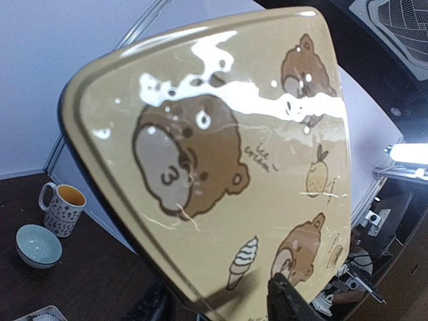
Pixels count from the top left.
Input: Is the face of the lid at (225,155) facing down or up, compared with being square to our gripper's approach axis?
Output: Up.
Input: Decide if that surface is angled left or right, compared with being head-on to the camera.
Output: Right.
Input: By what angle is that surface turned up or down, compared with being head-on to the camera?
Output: 5 deg down.
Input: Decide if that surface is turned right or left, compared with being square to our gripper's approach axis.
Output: Right.
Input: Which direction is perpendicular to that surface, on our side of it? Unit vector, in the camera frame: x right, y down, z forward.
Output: x=0.53, y=0.09, z=-0.84
